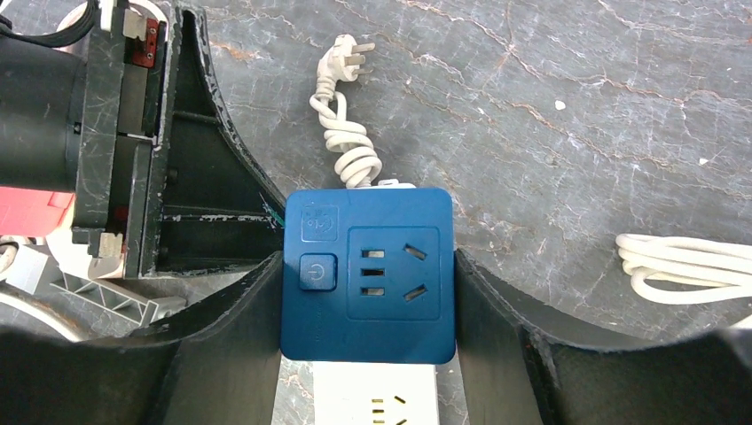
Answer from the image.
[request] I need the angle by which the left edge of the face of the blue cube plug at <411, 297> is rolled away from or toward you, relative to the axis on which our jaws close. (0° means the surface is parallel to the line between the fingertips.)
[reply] away from me by 4°
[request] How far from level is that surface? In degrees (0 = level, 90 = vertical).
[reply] 7°
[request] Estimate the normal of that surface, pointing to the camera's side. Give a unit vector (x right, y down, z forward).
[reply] [-0.07, -0.21, -0.98]
